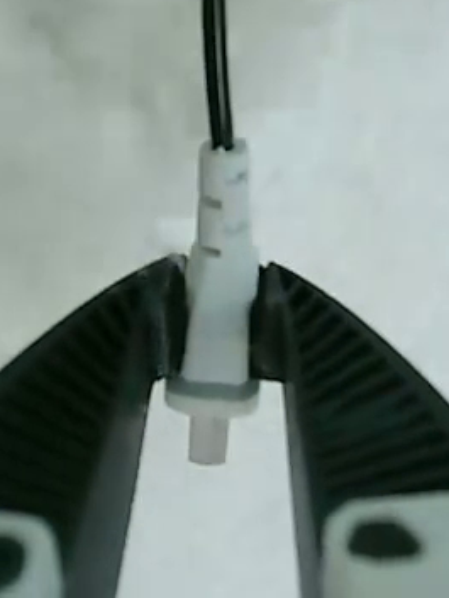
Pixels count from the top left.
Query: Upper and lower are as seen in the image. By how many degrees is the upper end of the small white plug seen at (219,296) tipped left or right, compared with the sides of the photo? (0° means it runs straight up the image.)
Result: right by 3 deg
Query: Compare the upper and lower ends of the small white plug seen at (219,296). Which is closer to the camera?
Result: upper
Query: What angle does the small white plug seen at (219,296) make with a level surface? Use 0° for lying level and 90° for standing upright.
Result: 23 deg
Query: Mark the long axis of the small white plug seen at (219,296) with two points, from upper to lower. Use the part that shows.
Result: (228,140) and (210,463)
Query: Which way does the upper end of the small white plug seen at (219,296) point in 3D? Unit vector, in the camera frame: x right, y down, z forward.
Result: (0.05, -0.97, -0.24)
